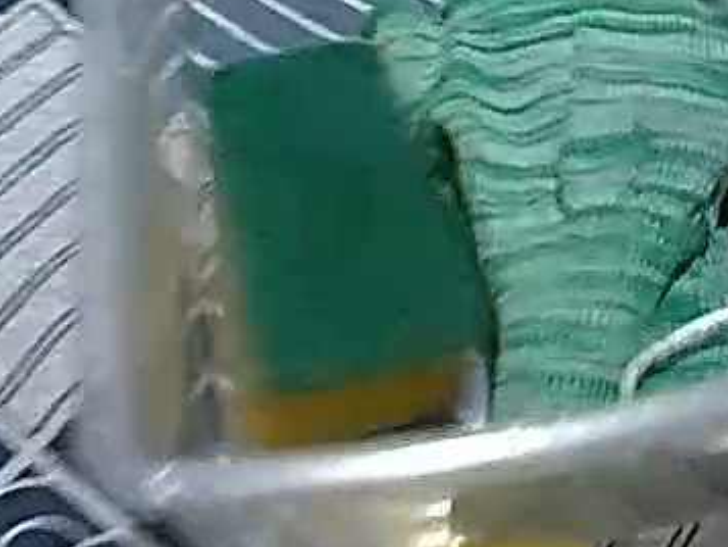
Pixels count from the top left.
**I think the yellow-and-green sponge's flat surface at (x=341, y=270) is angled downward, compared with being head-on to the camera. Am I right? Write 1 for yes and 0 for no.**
0

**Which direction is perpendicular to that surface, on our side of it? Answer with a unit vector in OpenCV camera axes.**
(-0.10, -0.50, -0.86)

